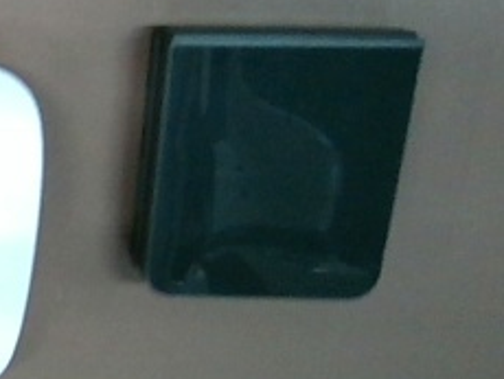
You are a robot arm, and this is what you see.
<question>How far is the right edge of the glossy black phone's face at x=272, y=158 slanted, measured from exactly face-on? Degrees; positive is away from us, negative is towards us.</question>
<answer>25</answer>
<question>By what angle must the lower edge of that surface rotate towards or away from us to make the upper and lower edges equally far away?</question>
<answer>Turn it 18° towards us.</answer>
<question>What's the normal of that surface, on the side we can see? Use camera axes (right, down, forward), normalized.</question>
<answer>[0.39, 0.32, -0.86]</answer>
